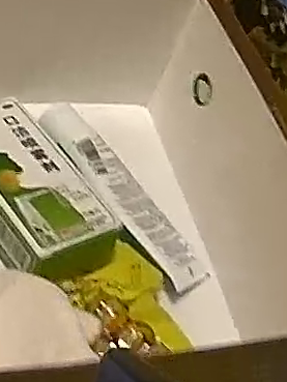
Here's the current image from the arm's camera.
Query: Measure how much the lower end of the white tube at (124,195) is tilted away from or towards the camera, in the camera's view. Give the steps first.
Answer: Ends: lower (198,284); upper (47,107)
Axis, upper to lower (right, down, forward): [0.65, 0.75, -0.12]
Result: Towards the camera by 8°.
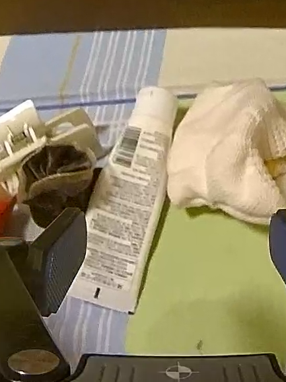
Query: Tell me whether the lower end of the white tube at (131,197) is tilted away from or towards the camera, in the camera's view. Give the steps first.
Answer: Ends: lower (105,307); upper (157,87)
Axis, upper to lower (right, down, forward): [-0.22, 0.95, -0.21]
Result: Towards the camera.
